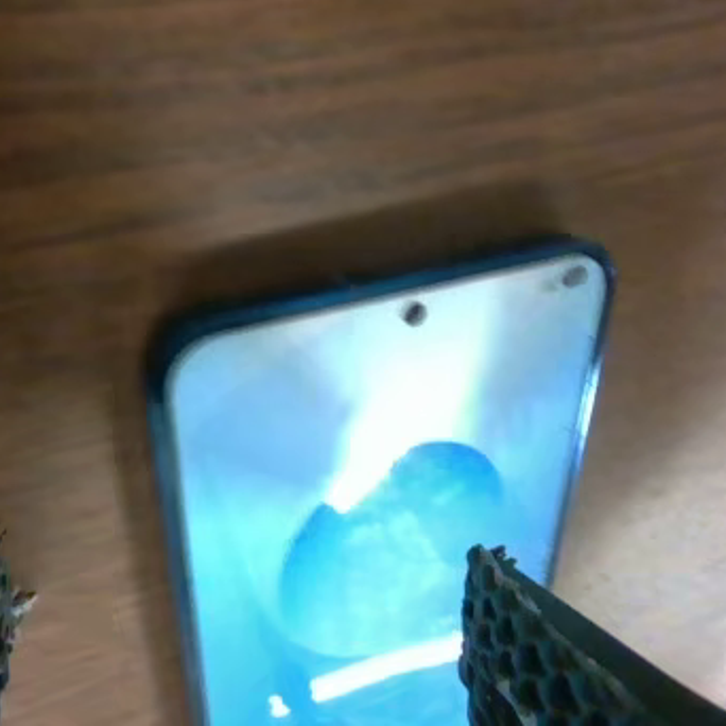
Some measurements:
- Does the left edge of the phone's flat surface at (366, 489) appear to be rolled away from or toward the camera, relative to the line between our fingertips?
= toward
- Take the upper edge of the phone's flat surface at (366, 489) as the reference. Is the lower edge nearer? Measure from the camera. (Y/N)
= N
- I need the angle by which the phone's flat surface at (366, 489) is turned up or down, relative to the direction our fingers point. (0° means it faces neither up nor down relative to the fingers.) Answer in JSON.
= {"direction": "none", "degrees": 0}
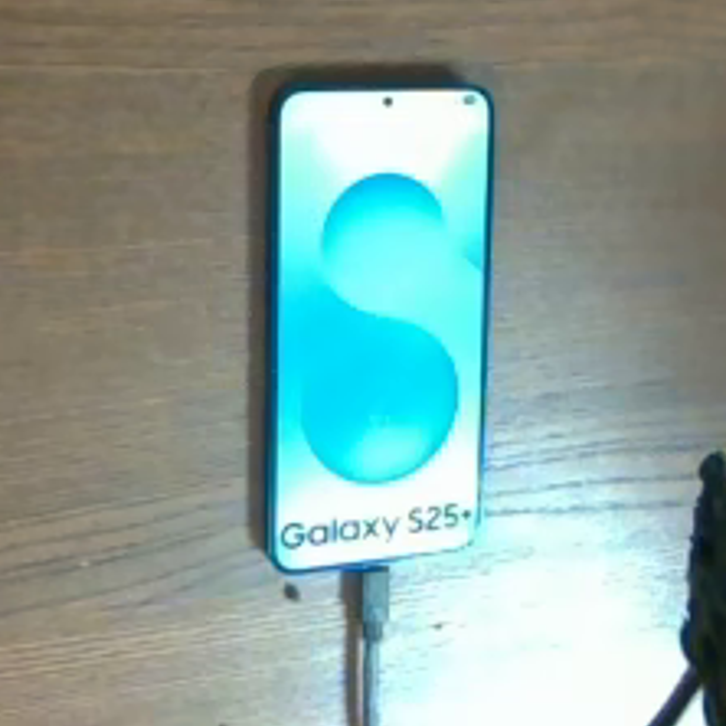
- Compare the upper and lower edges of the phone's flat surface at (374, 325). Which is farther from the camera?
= lower
